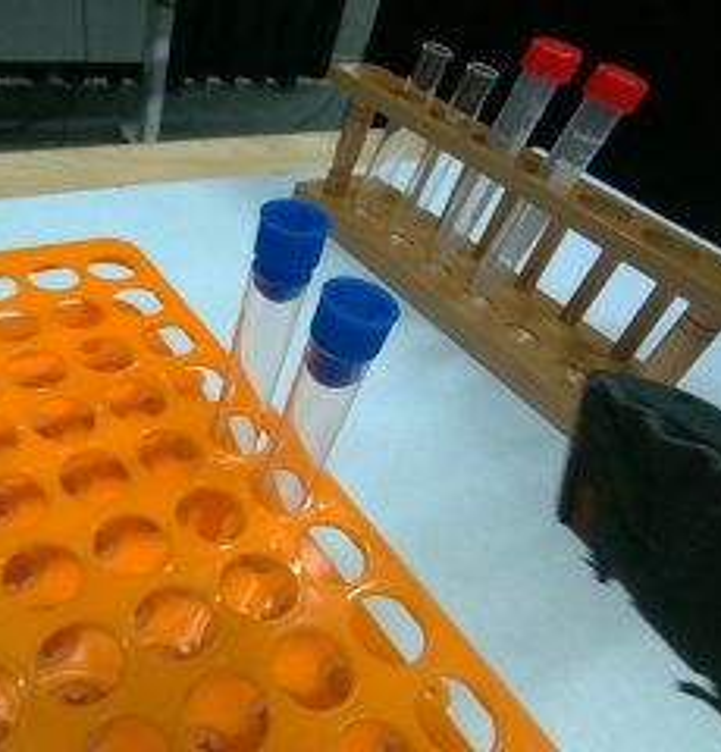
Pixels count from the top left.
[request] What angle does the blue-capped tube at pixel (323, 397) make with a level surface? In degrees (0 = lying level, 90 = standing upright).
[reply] 84°
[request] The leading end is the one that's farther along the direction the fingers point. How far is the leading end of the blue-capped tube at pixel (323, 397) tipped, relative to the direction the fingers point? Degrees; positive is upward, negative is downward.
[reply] -60
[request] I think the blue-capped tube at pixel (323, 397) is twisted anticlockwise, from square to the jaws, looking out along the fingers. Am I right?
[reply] nope
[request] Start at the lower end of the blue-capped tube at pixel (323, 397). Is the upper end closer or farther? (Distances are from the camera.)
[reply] closer
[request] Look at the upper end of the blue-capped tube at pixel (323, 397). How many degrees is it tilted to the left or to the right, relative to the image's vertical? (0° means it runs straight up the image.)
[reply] to the right by 24°
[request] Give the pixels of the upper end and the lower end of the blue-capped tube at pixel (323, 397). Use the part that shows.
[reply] (373, 283) and (274, 509)
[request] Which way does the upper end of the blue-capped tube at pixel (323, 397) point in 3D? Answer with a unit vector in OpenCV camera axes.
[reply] [0.32, -0.67, -0.67]
